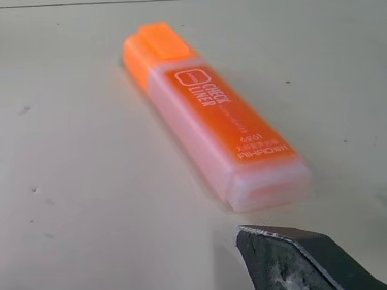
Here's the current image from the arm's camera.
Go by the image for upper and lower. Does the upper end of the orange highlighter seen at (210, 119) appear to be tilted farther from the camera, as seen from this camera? yes
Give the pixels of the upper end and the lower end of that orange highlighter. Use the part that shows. (134, 32) and (286, 208)
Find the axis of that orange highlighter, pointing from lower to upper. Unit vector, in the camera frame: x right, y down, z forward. [-0.45, -0.60, 0.66]
